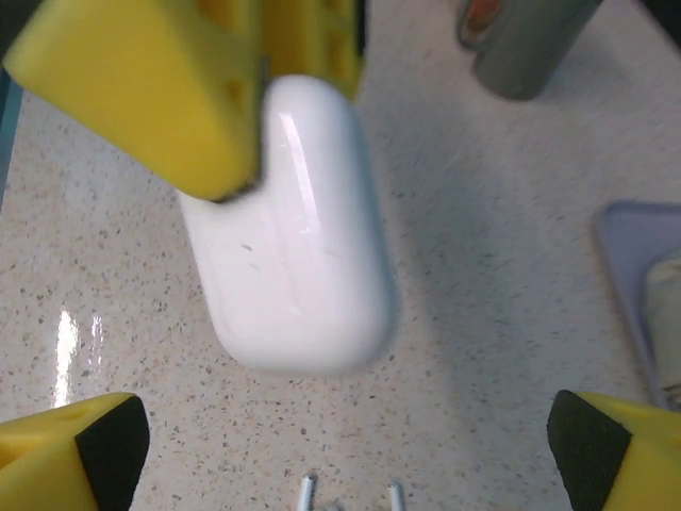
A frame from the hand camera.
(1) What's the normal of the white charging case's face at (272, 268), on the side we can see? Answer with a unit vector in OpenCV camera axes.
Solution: [-0.46, 0.17, -0.87]
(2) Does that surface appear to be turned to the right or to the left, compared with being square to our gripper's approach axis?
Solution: Left.
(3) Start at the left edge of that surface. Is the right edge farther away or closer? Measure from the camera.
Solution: Closer.
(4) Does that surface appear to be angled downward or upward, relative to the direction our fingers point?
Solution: Up.
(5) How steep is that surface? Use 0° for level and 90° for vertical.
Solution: 51 deg.
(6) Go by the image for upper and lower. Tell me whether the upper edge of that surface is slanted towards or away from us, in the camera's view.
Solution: Towards.
